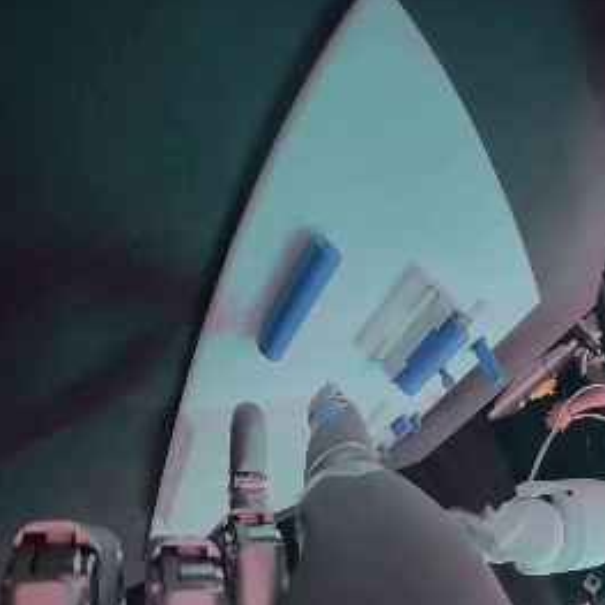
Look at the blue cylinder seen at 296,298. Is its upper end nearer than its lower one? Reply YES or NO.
YES
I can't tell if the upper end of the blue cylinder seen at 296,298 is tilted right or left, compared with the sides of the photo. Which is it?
Right.
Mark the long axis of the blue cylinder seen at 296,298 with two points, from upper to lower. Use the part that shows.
329,243 and 265,354
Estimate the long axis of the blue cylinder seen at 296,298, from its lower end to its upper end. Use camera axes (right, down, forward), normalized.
(0.54, -0.75, -0.38)
